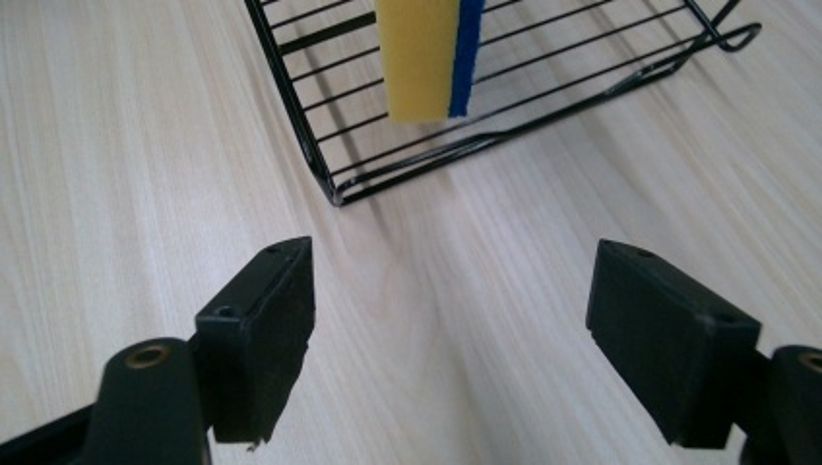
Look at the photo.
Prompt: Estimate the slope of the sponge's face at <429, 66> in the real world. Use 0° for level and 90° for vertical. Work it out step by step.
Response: Normal (right, down, forward): (0.04, 0.94, -0.34)
Up: (-0.03, -0.34, -0.94)
Result: 90 degrees.

